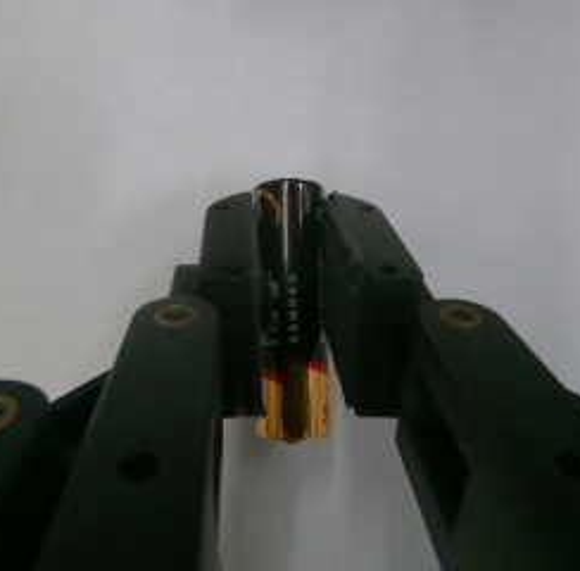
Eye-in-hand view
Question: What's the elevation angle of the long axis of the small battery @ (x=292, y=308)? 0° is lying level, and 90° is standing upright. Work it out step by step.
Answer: Ends: lower (x=298, y=441); upper (x=286, y=179)
Axis, upper to lower (right, down, forward): [0.05, 0.99, -0.10]
Up: [0.10, -0.20, -0.98]
Result: 5°

